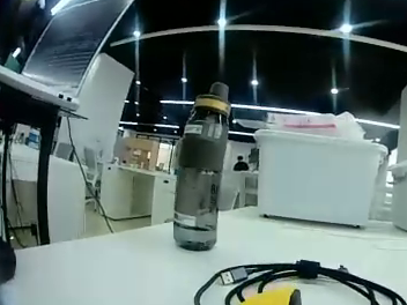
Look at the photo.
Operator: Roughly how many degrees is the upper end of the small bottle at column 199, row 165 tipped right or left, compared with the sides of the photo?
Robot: 8 deg right
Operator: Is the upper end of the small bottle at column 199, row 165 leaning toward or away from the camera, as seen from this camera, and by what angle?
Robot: 3 deg away
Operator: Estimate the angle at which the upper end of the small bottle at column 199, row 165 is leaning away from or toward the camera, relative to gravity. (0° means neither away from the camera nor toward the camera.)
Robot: 1 deg away
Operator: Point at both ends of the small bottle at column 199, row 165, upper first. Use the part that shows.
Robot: column 216, row 82 and column 194, row 250
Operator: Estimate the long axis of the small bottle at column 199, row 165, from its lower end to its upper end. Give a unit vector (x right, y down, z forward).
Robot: (0.16, -0.98, 0.10)
